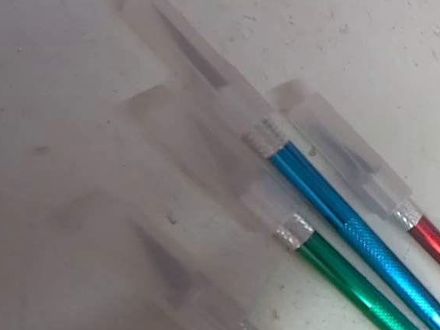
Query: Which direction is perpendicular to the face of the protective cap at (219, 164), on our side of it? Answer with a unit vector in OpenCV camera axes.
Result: [-0.12, 0.00, -0.99]
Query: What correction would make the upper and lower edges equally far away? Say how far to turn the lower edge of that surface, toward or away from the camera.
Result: 0°
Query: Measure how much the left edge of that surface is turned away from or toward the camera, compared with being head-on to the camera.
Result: 7° away from the camera
